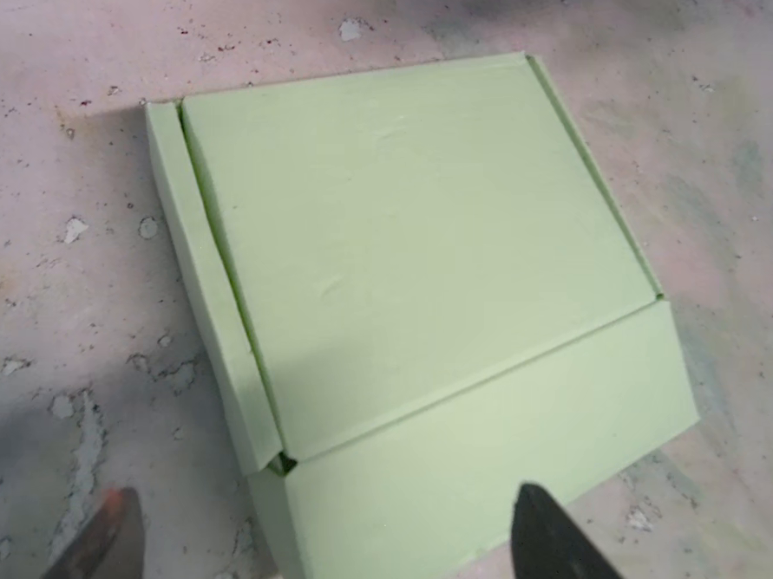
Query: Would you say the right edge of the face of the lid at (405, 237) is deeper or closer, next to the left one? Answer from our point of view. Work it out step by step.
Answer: Normal (right, down, forward): [0.41, -0.31, -0.86]
Result: Deeper.
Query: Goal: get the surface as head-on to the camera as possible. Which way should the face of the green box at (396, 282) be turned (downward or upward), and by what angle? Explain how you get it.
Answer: Normal (right, down, forward): [0.41, -0.29, -0.86]
Result: Turn it down by 20 degrees.
